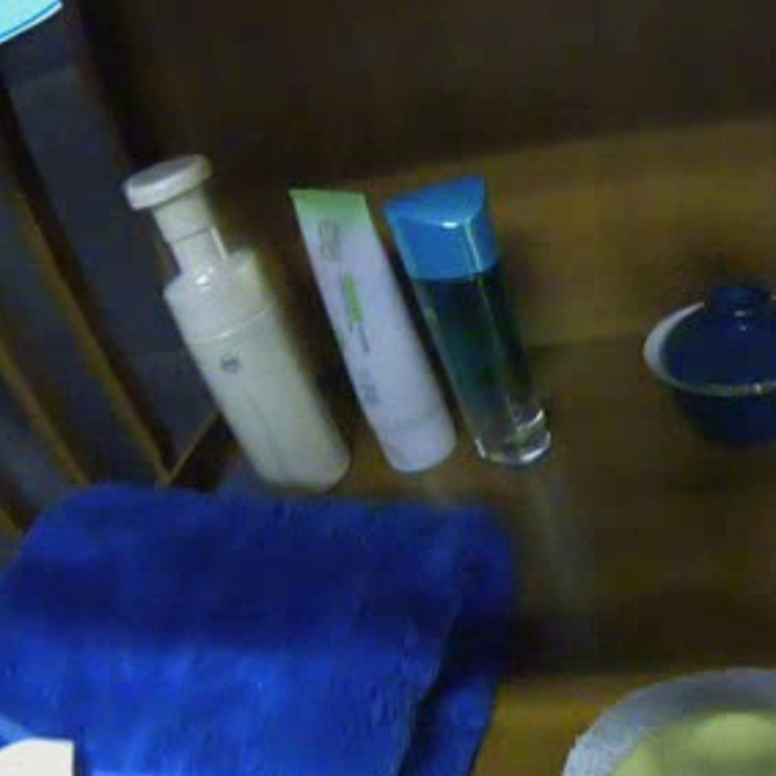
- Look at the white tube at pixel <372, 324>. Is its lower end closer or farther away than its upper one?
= farther away
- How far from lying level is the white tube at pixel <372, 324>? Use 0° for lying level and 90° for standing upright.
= 86 degrees
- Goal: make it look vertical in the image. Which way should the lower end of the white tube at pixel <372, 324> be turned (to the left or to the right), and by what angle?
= turn it to the left by 21 degrees
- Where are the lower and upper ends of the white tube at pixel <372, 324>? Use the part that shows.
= <430, 467> and <321, 181>
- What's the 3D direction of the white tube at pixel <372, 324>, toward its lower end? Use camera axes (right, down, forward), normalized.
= x=0.32, y=0.84, z=0.43
